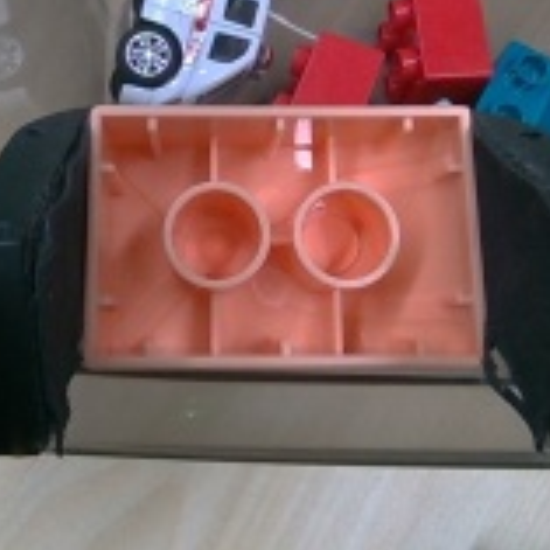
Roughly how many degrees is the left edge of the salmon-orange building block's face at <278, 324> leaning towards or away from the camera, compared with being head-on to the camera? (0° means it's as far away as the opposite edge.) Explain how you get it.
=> Normal (right, down, forward): x=0.07, y=-0.08, z=-0.99
Result: 4° towards the camera
